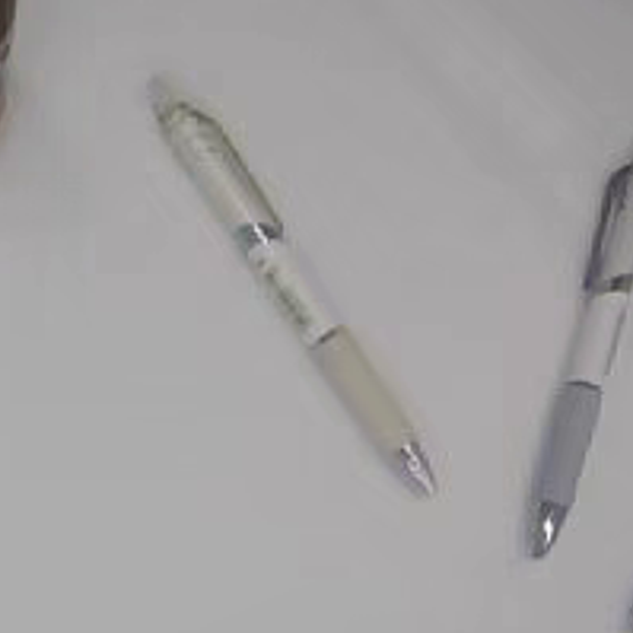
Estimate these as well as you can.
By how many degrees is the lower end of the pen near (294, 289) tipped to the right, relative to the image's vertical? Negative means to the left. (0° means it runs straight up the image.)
34
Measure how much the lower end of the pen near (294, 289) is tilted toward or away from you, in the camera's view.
12 deg toward me.
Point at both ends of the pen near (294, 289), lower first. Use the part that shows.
(431, 494) and (154, 78)
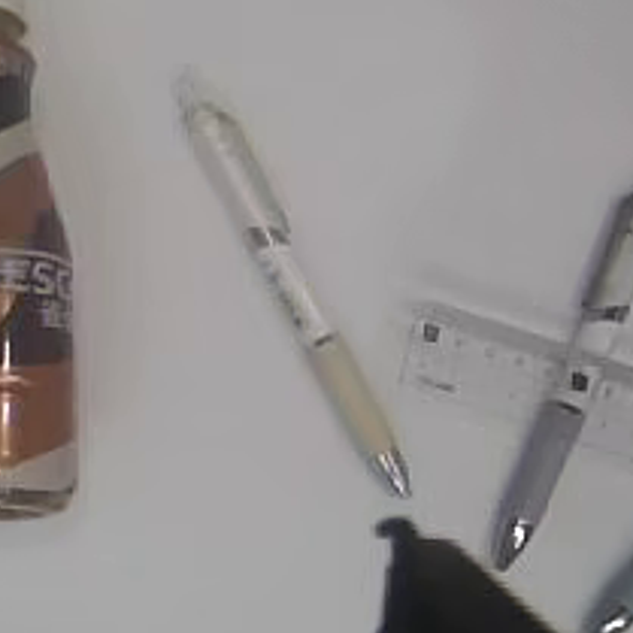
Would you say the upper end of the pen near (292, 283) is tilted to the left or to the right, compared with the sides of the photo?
To the left.
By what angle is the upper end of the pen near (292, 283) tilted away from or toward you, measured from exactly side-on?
3 deg away from me.
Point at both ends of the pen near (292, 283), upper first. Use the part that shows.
(185, 77) and (403, 496)
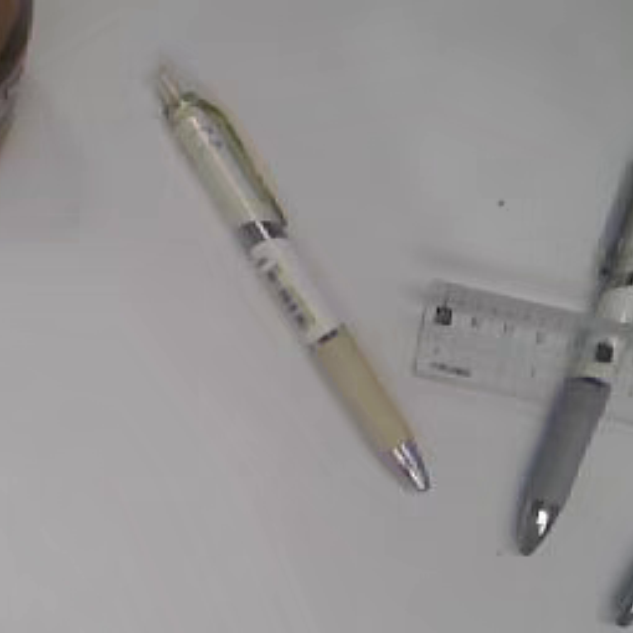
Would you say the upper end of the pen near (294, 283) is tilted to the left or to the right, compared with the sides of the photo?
To the left.
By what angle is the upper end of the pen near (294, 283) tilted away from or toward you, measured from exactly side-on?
5 deg away from me.
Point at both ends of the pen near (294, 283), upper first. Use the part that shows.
(166, 68) and (420, 493)
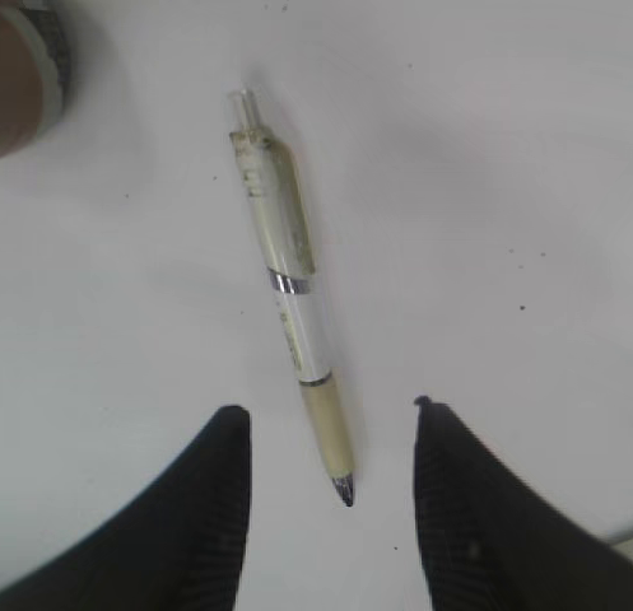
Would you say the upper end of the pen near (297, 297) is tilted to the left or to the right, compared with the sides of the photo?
To the left.
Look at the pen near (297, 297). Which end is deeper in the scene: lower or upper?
The lower end.
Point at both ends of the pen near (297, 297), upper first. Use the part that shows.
(245, 89) and (349, 506)
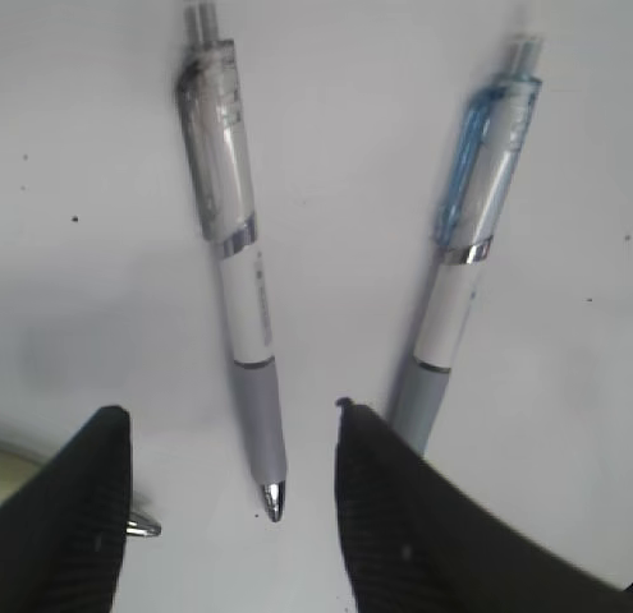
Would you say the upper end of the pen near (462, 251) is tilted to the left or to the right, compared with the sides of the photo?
To the right.
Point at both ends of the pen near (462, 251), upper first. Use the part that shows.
(522, 35) and (408, 449)
